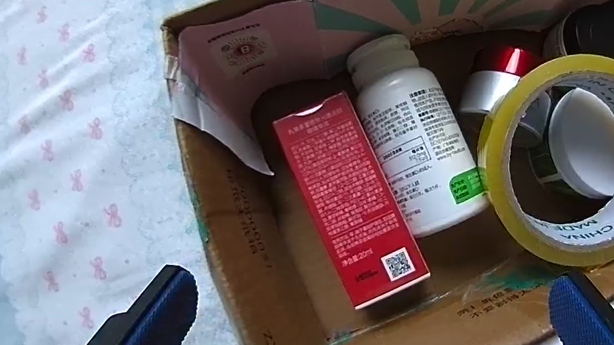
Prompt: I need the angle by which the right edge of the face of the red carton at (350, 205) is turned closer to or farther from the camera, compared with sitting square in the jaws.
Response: Farther from the camera by 2 degrees

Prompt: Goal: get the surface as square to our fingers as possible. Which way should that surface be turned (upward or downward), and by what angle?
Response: Turn it downward by 26 degrees

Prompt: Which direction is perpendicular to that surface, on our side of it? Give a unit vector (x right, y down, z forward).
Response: x=-0.10, y=-0.13, z=-0.99

